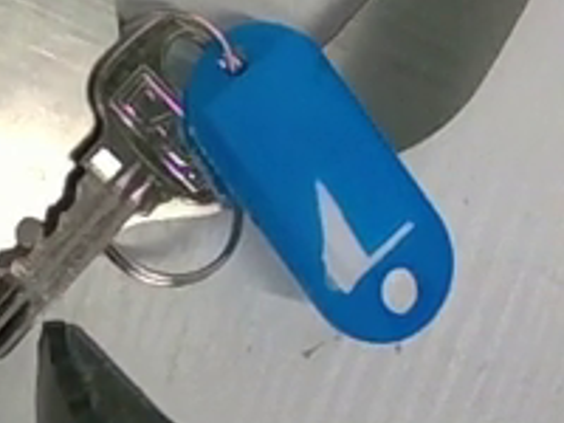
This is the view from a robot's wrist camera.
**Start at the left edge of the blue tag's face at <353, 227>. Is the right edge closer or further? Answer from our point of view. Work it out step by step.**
Normal (right, down, forward): x=0.45, y=0.10, z=-0.89
Result: Further

